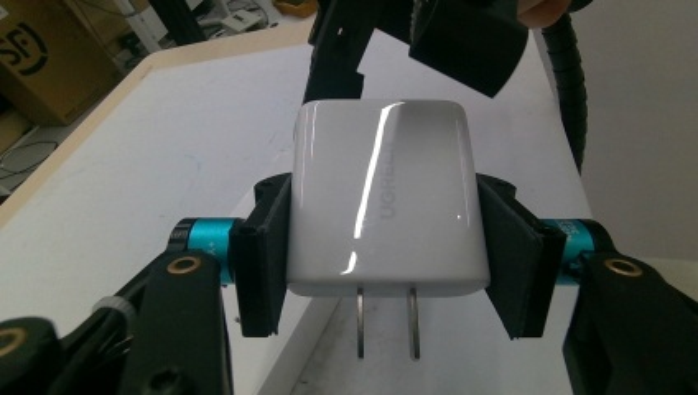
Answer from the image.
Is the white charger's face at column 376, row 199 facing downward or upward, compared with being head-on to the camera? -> up
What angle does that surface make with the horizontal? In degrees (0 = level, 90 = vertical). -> 24 degrees
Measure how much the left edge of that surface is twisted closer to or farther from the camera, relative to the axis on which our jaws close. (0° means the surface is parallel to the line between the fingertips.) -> farther by 1 degree
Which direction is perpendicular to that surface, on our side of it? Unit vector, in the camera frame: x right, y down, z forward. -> x=-0.03, y=-0.34, z=-0.94
